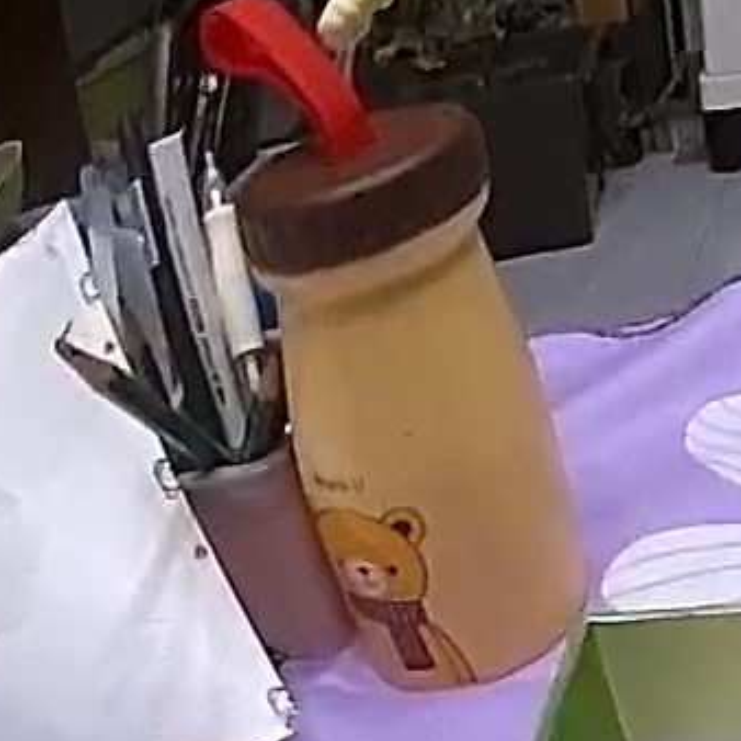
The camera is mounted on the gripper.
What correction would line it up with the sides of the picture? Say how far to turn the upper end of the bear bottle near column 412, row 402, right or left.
turn it 16° right

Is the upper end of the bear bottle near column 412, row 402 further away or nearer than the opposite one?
nearer

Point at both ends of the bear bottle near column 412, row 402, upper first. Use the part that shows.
column 344, row 125 and column 502, row 675

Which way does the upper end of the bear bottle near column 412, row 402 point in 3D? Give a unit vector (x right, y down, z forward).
[-0.31, -0.89, -0.34]

